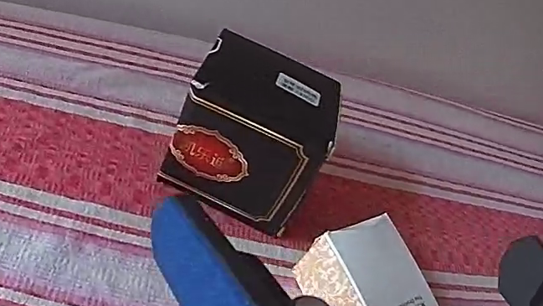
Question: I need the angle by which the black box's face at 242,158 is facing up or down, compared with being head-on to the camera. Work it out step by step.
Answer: Normal (right, down, forward): (-0.10, 0.62, -0.78)
Result: 40° down

